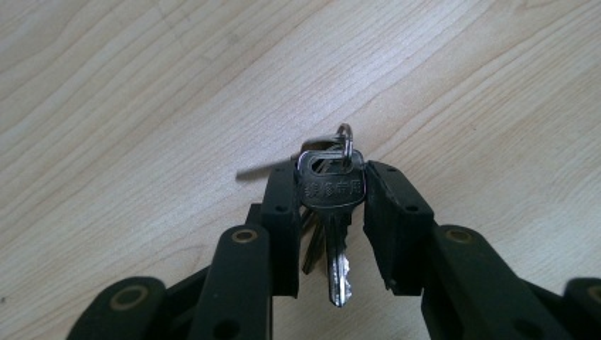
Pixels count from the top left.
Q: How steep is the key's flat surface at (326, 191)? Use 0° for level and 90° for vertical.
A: 7 degrees
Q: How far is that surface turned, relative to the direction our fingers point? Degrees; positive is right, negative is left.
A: 2
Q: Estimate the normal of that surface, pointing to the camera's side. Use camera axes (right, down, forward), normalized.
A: (0.03, -0.17, -0.98)
